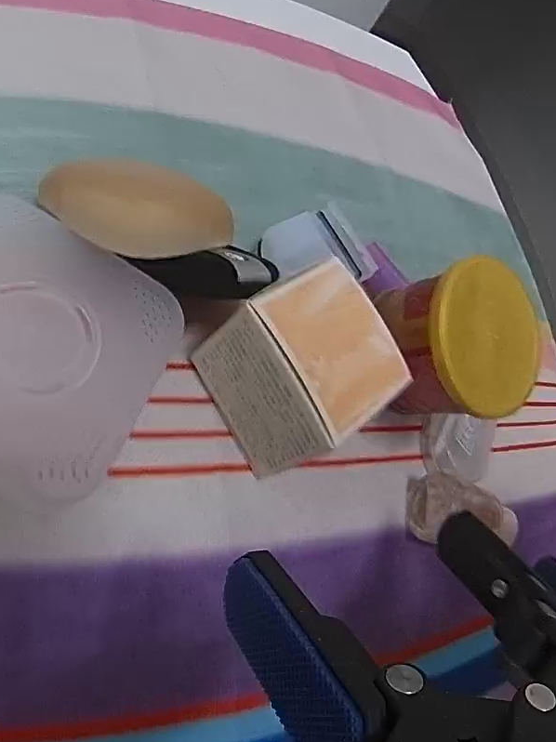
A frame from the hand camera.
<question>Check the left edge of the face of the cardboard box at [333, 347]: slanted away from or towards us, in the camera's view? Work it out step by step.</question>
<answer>Normal (right, down, forward): [0.55, -0.34, -0.76]
Result: Towards.</answer>
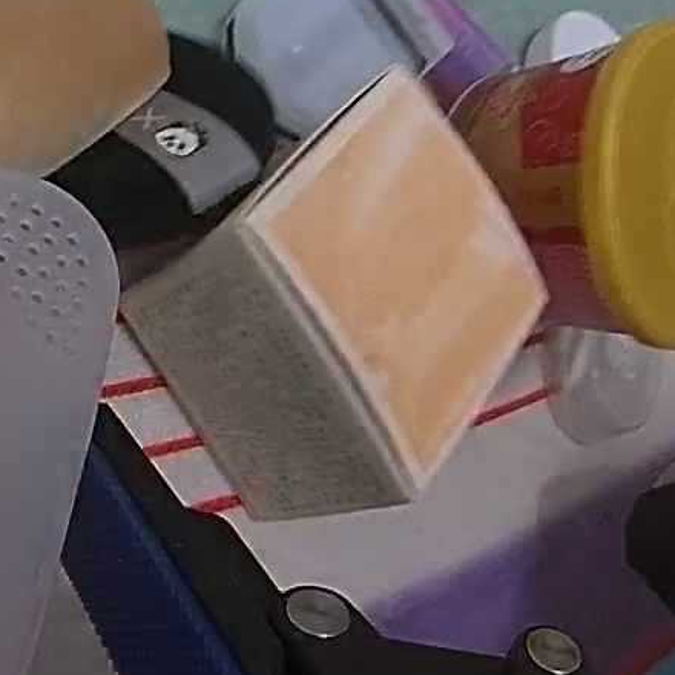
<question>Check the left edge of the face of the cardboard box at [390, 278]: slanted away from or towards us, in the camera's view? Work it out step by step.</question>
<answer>Normal (right, down, forward): [0.62, -0.20, -0.76]
Result: Towards.</answer>
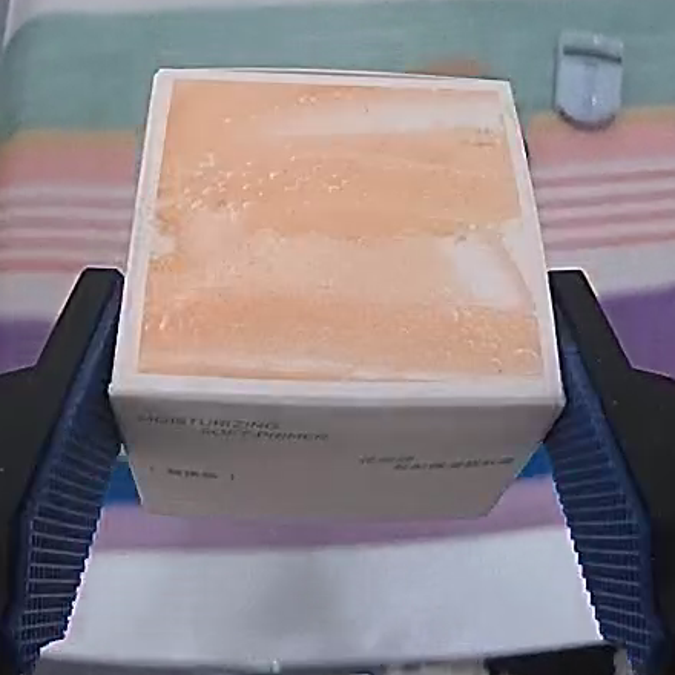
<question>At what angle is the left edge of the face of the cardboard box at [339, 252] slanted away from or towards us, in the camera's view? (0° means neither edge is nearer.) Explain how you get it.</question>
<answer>Normal (right, down, forward): [0.08, -0.43, -0.90]
Result: 6° towards.</answer>
